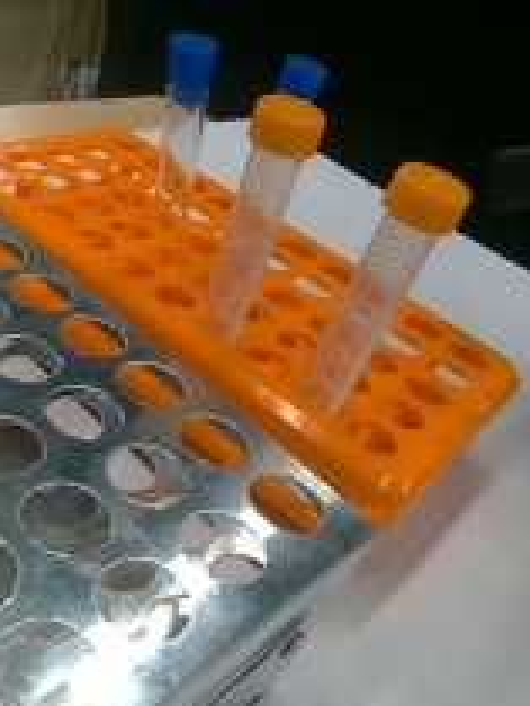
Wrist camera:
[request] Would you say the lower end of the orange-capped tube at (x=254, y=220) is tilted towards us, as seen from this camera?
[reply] No
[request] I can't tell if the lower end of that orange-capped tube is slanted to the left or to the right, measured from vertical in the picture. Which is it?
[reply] To the left
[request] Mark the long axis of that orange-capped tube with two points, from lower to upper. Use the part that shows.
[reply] (x=214, y=334) and (x=297, y=98)
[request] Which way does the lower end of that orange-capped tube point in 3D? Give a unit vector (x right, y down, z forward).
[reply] x=-0.30, y=0.72, z=0.62
